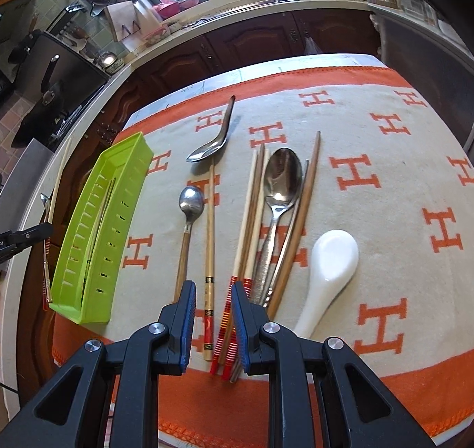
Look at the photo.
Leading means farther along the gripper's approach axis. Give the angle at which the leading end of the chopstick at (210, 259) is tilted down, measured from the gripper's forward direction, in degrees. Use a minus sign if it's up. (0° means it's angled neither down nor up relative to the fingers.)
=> -49
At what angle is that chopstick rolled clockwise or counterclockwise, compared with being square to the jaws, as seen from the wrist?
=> Clockwise by 1 degree
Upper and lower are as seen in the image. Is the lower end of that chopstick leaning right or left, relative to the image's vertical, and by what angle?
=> Left by 1 degree
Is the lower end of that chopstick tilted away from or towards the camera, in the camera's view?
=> Towards
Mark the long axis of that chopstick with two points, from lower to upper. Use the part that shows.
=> (208, 360) and (212, 157)
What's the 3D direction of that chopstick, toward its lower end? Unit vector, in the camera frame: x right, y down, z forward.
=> [0.04, 0.87, -0.49]
